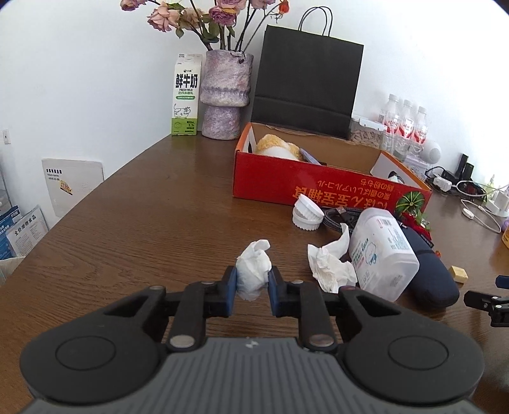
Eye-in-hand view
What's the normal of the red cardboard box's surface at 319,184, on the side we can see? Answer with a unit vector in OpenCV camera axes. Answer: x=-0.07, y=0.54, z=-0.84
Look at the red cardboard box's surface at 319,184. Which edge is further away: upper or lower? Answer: lower
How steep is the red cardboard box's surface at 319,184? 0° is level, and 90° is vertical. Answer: 87 degrees
